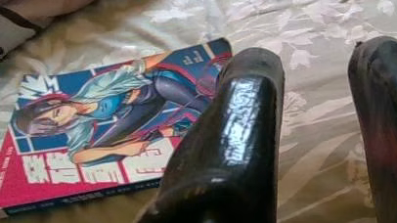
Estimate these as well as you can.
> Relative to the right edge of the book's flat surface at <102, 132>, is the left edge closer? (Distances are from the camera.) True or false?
False
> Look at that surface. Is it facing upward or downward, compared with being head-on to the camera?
Upward
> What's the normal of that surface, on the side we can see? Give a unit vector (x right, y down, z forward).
x=-0.25, y=-0.64, z=-0.73
